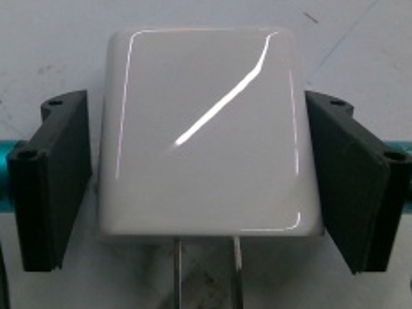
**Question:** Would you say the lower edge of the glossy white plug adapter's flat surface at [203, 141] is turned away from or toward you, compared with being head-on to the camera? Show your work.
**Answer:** Normal (right, down, forward): [0.11, -0.23, -0.97]
Result: toward me

